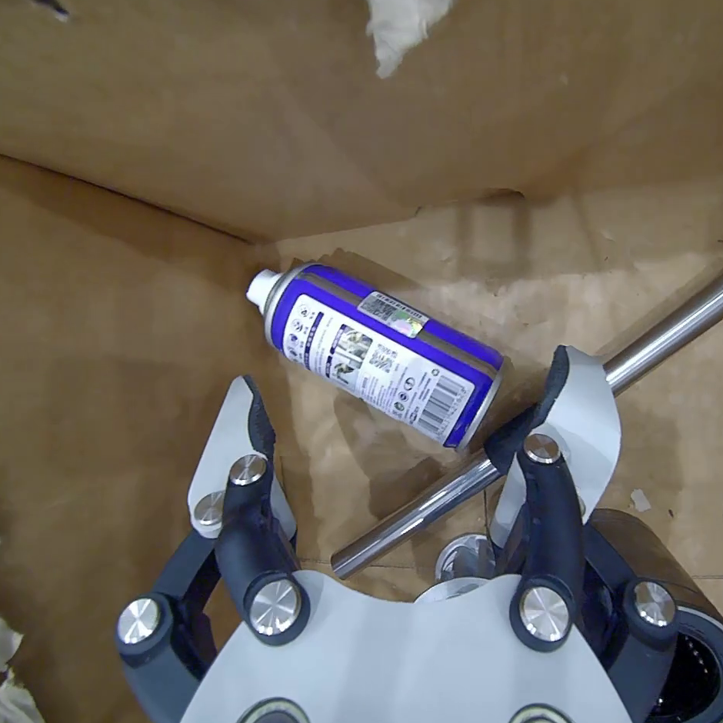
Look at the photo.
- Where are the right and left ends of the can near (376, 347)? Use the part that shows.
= (486, 412) and (253, 278)
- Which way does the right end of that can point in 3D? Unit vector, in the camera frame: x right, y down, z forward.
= x=0.80, y=0.48, z=-0.37
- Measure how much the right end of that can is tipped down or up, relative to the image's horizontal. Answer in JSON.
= {"direction": "down", "degrees": 30}
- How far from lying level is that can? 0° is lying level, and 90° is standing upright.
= 4 degrees
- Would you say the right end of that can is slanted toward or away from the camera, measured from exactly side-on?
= toward
